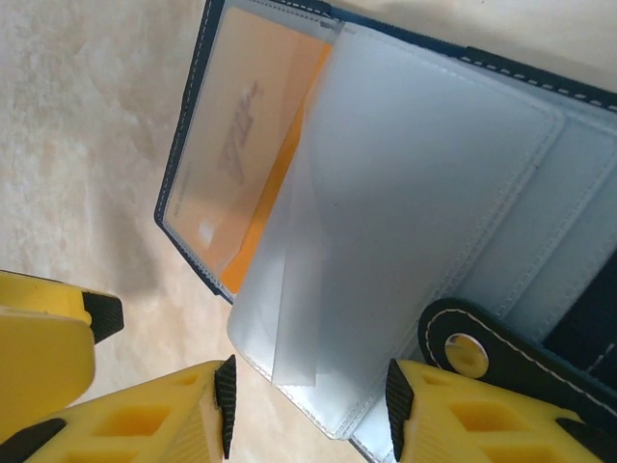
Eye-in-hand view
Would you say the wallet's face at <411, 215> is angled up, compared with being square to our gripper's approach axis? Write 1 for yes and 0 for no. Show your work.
Normal (right, down, forward): (-0.56, 0.05, -0.82)
Fingers: (0.00, -0.42, 0.91)
Result: 1
